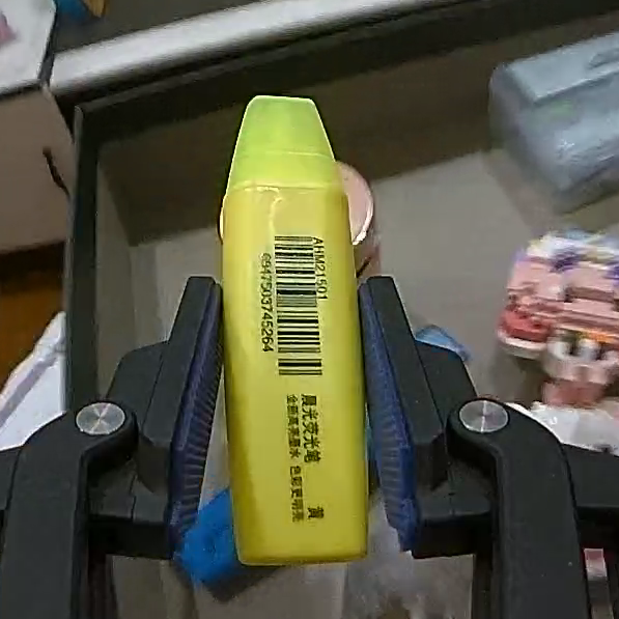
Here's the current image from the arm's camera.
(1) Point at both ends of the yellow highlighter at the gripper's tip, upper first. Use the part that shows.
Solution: (279, 95) and (303, 563)
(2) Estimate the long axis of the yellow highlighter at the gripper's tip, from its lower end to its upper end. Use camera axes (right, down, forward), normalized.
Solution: [-0.06, -0.93, 0.36]
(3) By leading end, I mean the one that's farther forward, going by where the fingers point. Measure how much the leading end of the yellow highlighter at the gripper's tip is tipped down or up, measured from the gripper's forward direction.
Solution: up by 38 degrees
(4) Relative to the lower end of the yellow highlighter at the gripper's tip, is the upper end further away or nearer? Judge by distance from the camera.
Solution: further away
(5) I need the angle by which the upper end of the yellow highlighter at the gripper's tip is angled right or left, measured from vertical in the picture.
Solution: left by 3 degrees
